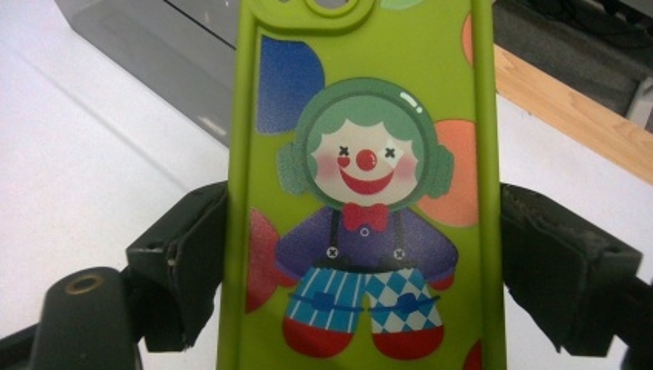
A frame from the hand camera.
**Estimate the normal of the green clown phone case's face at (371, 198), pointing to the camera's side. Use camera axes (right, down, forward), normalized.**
(-0.06, -0.11, -0.99)

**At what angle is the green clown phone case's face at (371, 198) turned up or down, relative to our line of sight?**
4° up

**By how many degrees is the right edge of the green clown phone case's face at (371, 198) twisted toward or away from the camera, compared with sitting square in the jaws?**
4° toward

